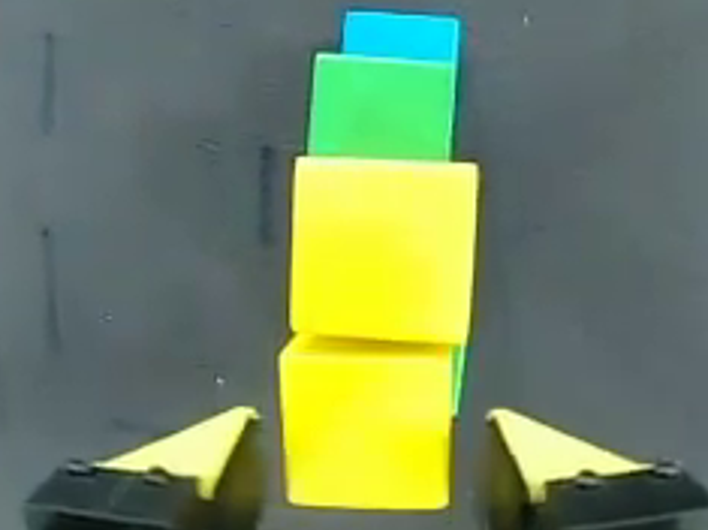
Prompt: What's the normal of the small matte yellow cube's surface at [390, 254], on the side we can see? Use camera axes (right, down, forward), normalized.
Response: x=-0.15, y=0.13, z=-0.98

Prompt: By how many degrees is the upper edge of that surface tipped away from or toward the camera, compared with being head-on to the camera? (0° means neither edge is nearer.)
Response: toward the camera by 7 degrees

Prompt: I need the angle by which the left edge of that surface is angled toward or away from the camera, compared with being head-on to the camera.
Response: away from the camera by 5 degrees

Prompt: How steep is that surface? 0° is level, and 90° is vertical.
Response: 2 degrees

